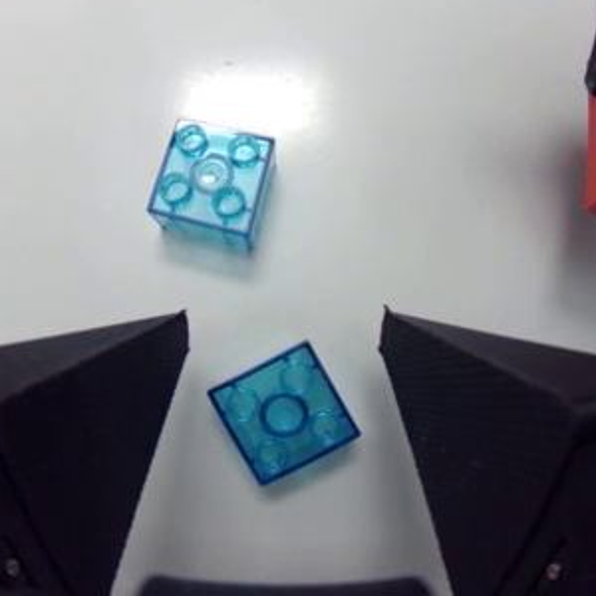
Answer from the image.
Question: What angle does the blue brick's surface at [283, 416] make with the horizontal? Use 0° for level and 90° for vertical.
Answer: 0 degrees

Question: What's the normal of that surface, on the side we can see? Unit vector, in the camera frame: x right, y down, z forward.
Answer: [0.04, -0.09, -1.00]

